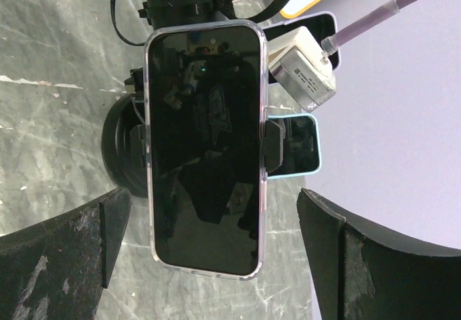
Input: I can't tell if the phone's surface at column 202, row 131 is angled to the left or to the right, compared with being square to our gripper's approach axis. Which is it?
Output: Left.
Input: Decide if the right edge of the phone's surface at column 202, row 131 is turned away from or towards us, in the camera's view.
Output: Towards.
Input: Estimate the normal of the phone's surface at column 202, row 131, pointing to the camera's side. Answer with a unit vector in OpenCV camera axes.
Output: (-0.25, 0.16, -0.95)
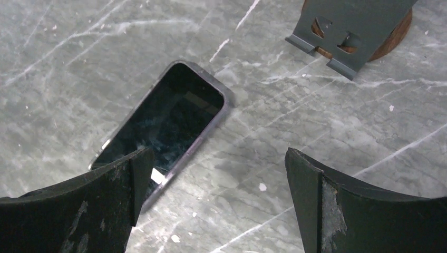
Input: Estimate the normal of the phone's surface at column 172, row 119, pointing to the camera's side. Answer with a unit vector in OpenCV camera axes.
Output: (-0.21, -0.14, -0.97)
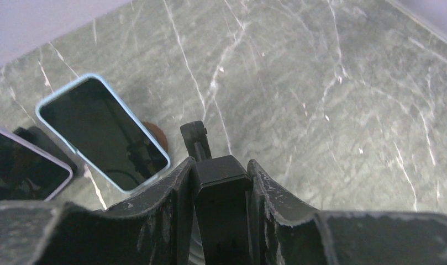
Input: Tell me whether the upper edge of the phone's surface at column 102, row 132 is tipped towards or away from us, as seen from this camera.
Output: Towards.
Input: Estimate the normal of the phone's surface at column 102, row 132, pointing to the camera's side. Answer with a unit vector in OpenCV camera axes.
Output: (0.40, 0.37, -0.84)
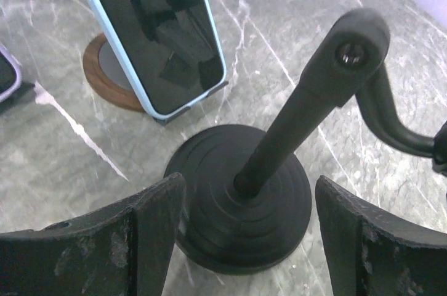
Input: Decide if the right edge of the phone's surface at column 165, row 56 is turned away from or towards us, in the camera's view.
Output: Away.
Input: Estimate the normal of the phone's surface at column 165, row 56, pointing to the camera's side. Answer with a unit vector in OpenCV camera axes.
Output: (0.67, 0.27, -0.69)
